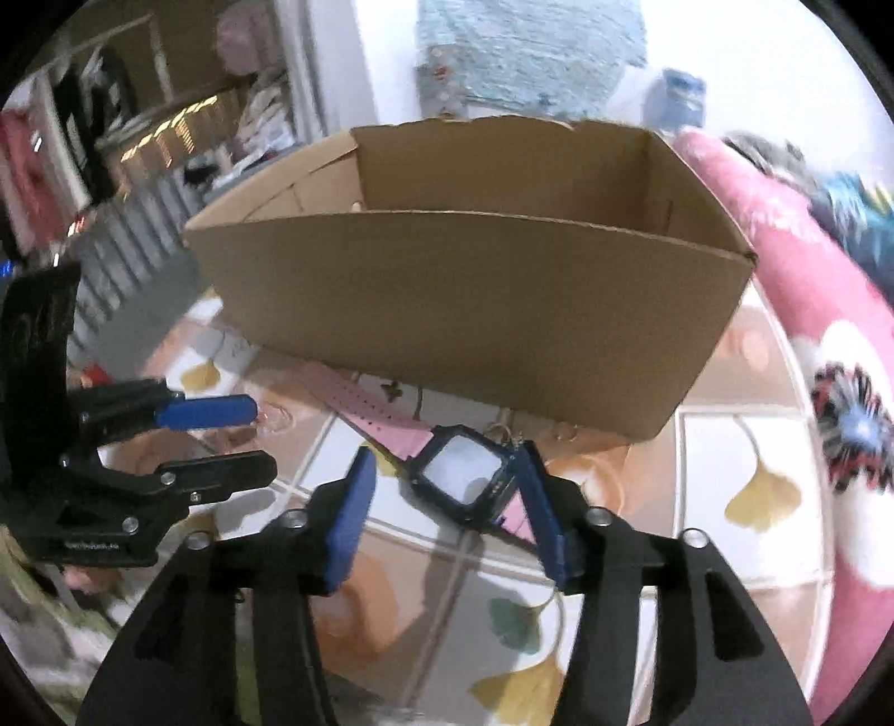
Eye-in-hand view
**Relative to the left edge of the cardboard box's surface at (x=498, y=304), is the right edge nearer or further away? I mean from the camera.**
nearer

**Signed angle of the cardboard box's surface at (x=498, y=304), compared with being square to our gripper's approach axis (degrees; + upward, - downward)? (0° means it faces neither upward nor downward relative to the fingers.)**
-40

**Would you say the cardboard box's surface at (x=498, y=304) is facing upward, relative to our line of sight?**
no

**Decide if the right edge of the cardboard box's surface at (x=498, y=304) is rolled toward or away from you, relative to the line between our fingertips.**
toward

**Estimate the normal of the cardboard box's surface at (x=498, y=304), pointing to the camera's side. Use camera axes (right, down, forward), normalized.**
[-0.37, 0.75, -0.55]

